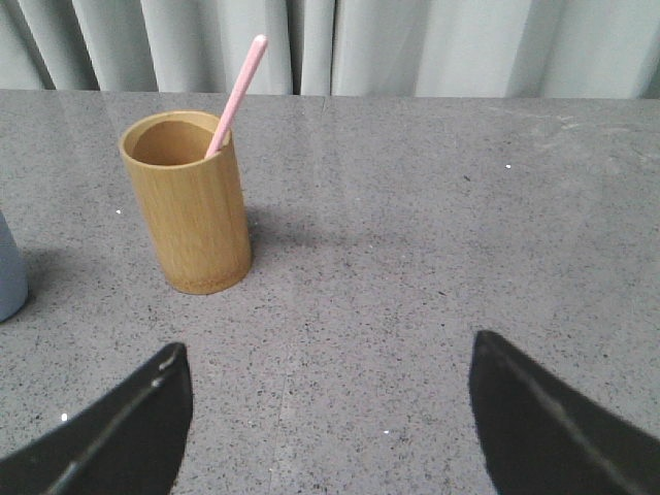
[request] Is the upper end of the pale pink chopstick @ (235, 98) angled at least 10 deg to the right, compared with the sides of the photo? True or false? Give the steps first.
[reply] Ends: upper (263, 35); lower (209, 158)
Result: True.
